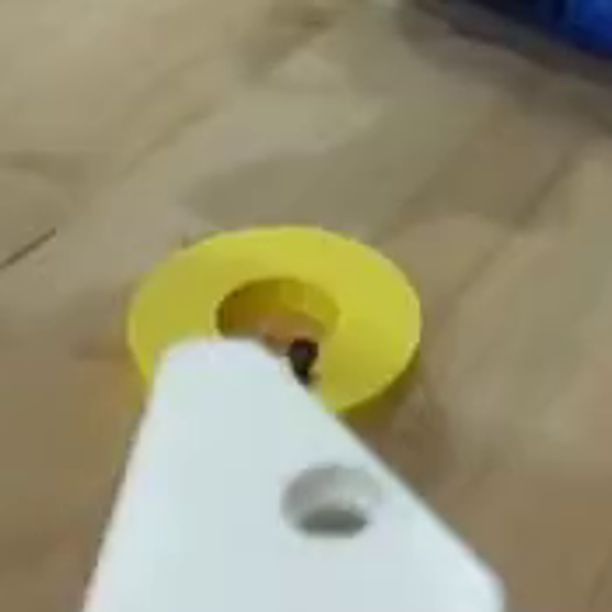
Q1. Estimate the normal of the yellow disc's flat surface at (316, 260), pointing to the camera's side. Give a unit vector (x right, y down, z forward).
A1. [0.00, -0.74, -0.68]

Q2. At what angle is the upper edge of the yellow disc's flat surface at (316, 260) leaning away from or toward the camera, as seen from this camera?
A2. 49 deg away.

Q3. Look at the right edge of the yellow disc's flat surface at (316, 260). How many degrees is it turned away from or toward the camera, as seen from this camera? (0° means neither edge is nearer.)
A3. 1 deg away.

